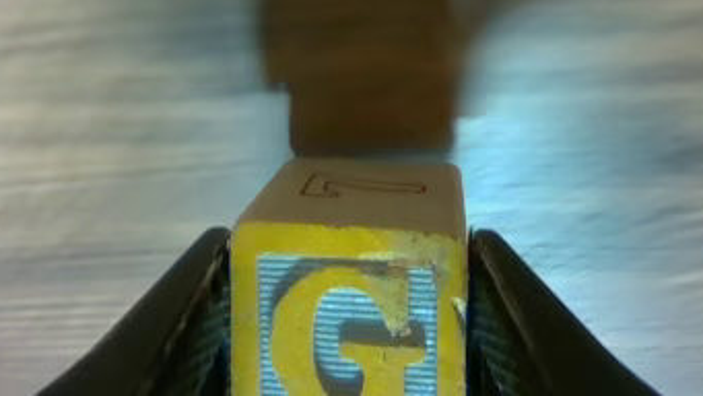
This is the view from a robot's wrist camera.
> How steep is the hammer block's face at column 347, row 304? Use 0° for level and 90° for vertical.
27 degrees
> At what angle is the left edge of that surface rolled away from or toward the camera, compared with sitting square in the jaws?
5 degrees away from the camera
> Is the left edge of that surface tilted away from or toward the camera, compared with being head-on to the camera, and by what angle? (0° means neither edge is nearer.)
6 degrees away from the camera
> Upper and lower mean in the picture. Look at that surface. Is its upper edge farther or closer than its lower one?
closer
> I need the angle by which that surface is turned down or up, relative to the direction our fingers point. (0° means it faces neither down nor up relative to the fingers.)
19 degrees up
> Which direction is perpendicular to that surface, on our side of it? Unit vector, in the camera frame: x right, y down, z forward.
(-0.08, 0.34, -0.94)
